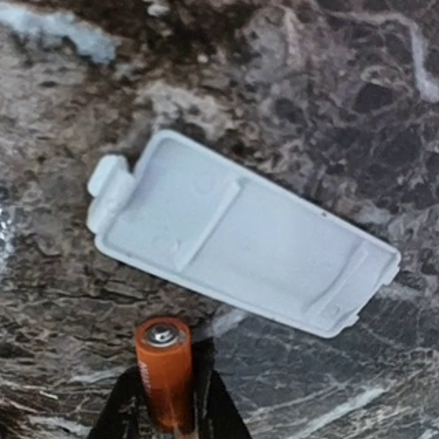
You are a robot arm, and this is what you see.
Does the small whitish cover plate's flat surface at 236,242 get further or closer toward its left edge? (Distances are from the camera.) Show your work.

Normal (right, down, forward): (0.18, 0.49, -0.85)
Result: closer

